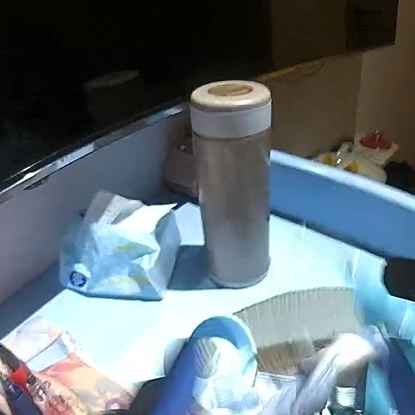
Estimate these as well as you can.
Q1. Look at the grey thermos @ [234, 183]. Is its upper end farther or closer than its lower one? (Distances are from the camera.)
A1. closer

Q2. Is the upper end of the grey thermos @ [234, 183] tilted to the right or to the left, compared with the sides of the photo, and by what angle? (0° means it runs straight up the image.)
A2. 4° to the left

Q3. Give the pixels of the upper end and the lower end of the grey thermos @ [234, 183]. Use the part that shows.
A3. [229, 79] and [242, 288]

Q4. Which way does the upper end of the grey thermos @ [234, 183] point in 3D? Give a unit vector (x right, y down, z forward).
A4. (-0.10, -0.82, -0.56)

